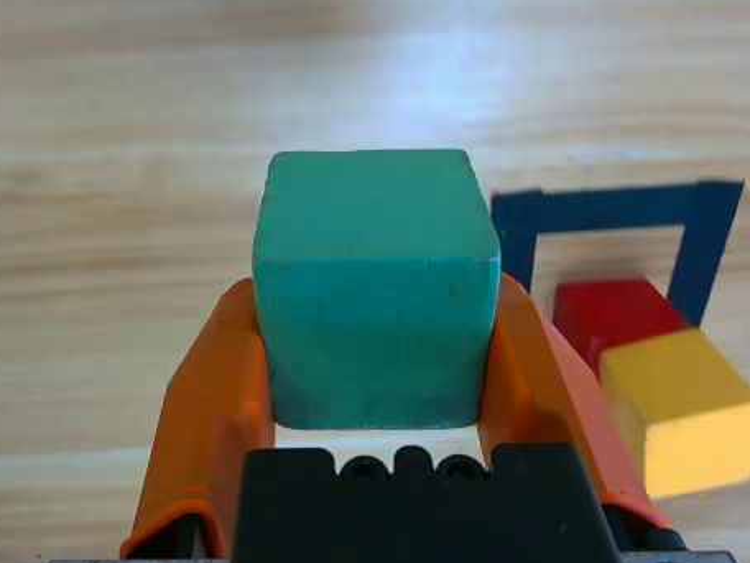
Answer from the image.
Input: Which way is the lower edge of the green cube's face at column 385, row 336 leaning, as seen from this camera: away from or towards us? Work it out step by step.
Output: Normal (right, down, forward): [0.04, 0.54, -0.84]
Result: Away from us
